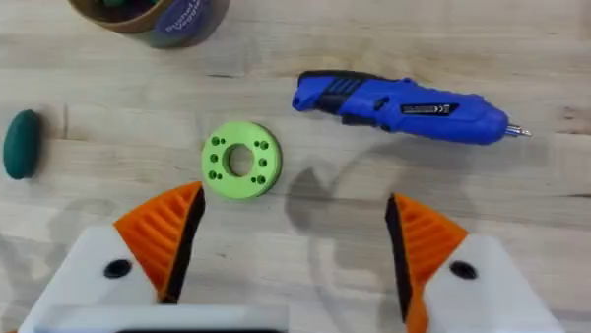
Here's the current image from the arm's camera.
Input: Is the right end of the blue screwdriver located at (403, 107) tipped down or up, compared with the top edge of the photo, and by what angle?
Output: Down by 12°
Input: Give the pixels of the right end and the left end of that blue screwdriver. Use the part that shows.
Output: (531, 134) and (296, 86)
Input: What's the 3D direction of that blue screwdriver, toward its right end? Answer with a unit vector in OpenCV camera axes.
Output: [0.94, 0.25, -0.23]
